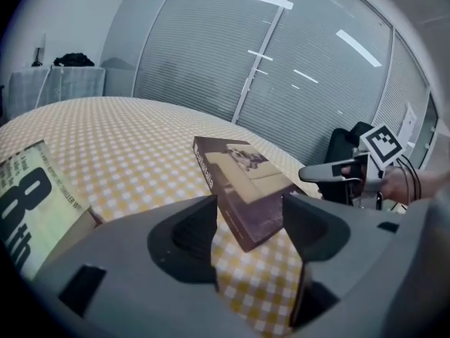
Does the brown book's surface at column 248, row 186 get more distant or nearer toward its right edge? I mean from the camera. More distant
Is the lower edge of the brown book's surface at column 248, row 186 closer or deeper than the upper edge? Closer
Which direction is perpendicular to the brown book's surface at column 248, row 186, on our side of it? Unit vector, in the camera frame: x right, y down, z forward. (0.26, -0.75, -0.60)
